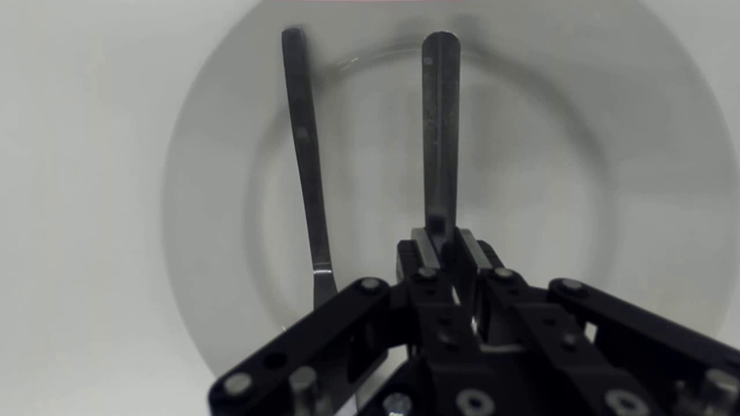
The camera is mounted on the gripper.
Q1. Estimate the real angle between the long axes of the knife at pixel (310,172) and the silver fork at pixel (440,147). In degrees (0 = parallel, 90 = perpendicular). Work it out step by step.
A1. Ends: upper (290,27); lower (328,307)
Axis, lower to upper (right, down, forward): [-0.13, -0.99, -0.06]
Other ends: upper (440,31); lower (440,255)
Other axis, lower to upper: [-0.02, -0.99, -0.10]
Result: 7°

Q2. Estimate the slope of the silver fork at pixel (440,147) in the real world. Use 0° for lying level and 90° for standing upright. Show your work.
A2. Ends: upper (440,31); lower (440,255)
Axis, lower to upper (right, down, forward): [-0.02, -0.99, -0.10]
Up: [-0.21, 0.07, -0.97]
Result: 1°

